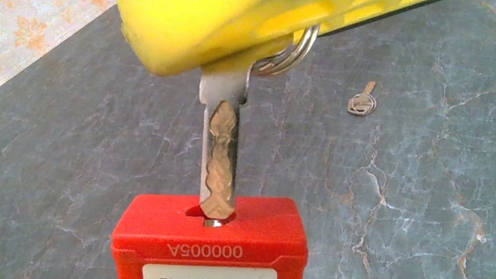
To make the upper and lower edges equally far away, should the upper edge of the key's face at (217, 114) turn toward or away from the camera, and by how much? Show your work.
Normal (right, down, forward): x=-0.12, y=0.13, z=-0.98
Result: Turn it 4° away from the camera

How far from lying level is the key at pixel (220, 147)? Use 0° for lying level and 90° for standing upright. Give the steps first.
Ends: upper (223, 64); lower (216, 226)
Axis, lower to upper (right, down, forward): x=0.06, y=-0.99, z=-0.13
Up: x=-0.14, y=-0.70, z=-0.70
Result: 51°

